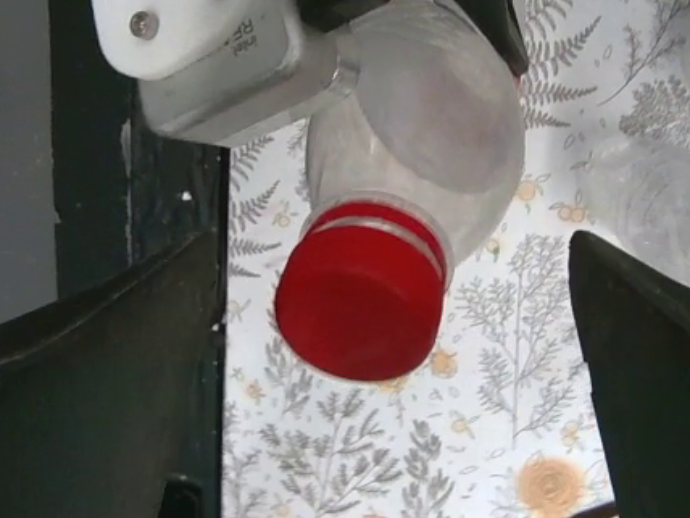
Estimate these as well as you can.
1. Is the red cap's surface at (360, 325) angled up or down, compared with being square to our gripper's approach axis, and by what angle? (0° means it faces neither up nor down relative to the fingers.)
30° up
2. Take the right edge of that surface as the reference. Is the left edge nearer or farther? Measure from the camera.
Farther
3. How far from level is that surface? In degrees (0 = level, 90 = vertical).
11°
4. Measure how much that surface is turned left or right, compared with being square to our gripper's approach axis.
9° left
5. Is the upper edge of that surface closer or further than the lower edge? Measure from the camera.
Closer
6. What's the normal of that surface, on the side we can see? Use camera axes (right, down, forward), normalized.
(-0.21, 0.46, -0.86)
